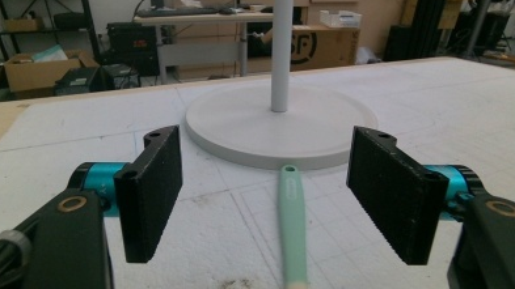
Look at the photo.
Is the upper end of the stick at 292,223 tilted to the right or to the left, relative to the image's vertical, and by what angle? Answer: To the left by 3 deg.
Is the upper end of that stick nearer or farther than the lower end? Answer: Farther.
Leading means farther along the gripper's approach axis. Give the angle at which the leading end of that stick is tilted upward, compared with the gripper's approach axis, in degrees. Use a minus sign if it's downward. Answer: 13
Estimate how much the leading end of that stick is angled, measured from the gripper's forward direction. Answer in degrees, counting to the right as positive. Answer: 7
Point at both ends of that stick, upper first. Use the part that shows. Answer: 289,165 and 295,288
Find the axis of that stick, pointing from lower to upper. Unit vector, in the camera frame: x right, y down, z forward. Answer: (0.06, -0.54, 0.84)
